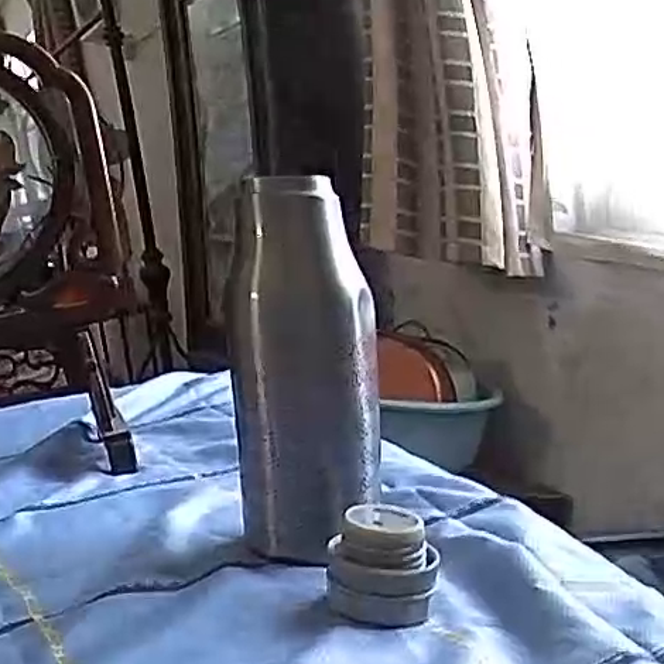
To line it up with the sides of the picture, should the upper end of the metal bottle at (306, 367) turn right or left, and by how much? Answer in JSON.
{"turn": "right", "degrees": 2}
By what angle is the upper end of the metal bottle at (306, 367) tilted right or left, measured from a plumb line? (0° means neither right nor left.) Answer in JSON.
{"direction": "right", "degrees": 2}
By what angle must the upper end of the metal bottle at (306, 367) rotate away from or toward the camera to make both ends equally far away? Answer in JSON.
{"turn": "away", "degrees": 3}
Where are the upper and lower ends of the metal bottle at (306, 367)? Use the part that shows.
(293, 176) and (307, 562)
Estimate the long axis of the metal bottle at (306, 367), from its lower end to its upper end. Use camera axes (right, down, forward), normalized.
x=0.01, y=-1.00, z=-0.01
